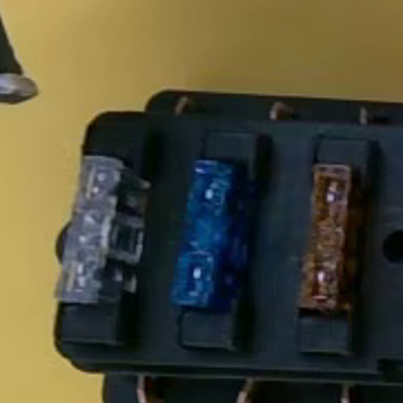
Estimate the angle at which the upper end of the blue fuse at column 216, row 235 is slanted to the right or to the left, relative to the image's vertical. to the right by 7 degrees
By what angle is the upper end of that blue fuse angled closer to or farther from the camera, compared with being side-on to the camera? farther from the camera by 8 degrees
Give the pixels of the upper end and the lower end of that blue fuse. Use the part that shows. column 226, row 162 and column 207, row 309
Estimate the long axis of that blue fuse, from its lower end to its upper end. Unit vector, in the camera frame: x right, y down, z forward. x=0.11, y=-0.98, z=0.17
